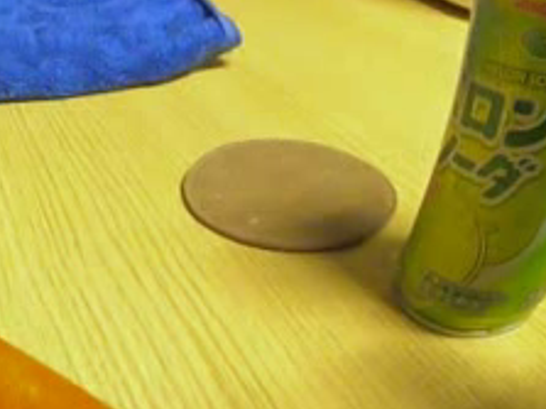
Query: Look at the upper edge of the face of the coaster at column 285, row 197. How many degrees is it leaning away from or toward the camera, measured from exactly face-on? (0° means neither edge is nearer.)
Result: away from the camera by 58°
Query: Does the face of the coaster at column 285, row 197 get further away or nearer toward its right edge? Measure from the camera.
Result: further away
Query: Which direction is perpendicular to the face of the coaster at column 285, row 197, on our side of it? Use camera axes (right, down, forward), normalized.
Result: [0.17, -0.83, -0.53]
